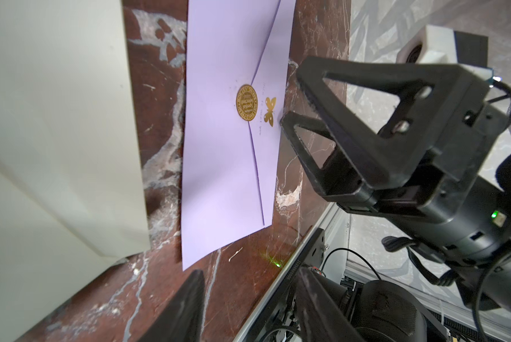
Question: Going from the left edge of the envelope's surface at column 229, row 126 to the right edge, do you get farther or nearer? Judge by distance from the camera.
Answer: Farther

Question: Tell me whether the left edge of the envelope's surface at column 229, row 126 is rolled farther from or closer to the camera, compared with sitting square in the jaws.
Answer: Closer

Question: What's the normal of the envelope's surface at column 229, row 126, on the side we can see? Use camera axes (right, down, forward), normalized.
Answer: x=0.79, y=0.15, z=-0.60

